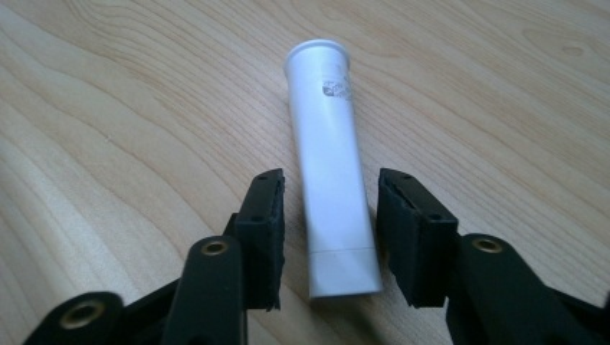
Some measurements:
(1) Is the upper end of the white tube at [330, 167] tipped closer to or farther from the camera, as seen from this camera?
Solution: Farther from the camera.
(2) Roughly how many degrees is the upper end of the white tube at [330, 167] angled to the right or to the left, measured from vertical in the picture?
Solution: To the left by 7 degrees.
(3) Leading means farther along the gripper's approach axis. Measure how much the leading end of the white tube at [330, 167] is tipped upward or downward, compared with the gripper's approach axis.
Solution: Upward by 48 degrees.
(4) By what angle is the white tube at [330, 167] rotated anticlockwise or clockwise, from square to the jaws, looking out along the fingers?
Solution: Anticlockwise by 7 degrees.
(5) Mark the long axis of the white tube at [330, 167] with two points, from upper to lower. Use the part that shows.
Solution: [313, 40] and [346, 295]
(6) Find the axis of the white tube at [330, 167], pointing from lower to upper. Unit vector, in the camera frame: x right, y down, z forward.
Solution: x=-0.08, y=-0.91, z=0.40
